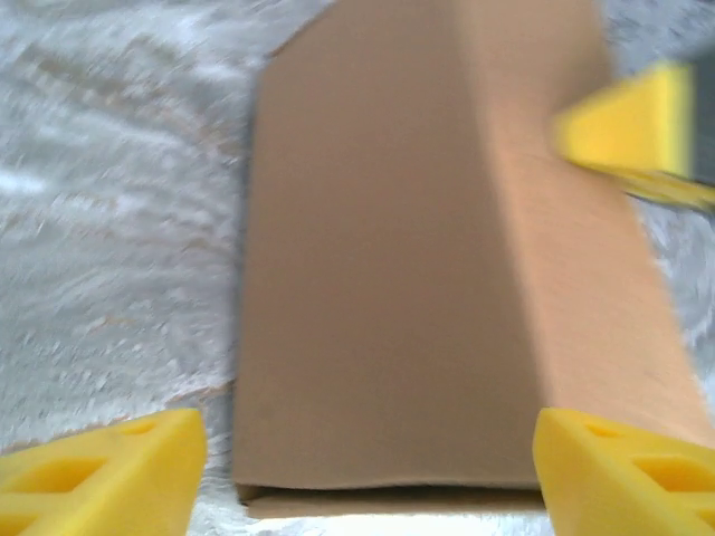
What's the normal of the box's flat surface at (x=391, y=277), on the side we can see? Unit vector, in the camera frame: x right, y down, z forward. [-0.69, -0.22, -0.69]
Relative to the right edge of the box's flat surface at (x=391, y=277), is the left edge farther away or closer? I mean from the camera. farther away
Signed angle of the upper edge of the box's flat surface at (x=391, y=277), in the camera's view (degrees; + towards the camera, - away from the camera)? -15
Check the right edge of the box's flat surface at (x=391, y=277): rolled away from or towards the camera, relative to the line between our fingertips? towards
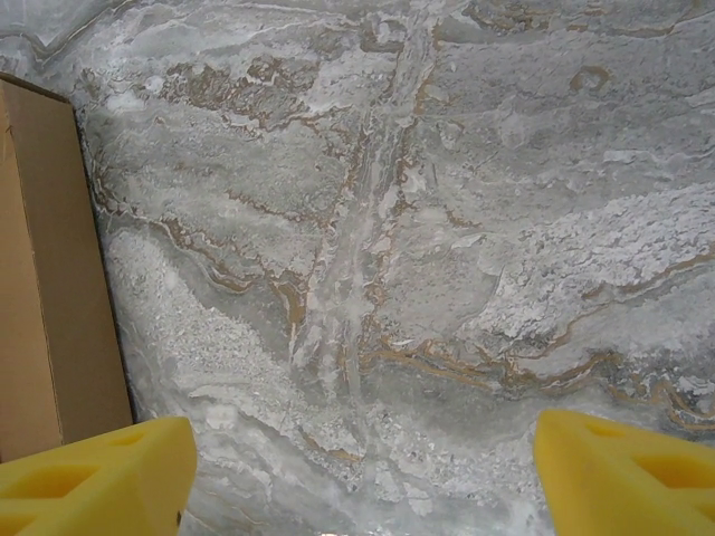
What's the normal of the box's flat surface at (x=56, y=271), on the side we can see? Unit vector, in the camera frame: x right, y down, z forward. [0.89, -0.33, -0.31]
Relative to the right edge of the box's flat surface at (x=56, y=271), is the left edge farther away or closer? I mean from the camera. closer
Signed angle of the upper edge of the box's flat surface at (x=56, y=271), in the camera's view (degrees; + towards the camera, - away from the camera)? -23
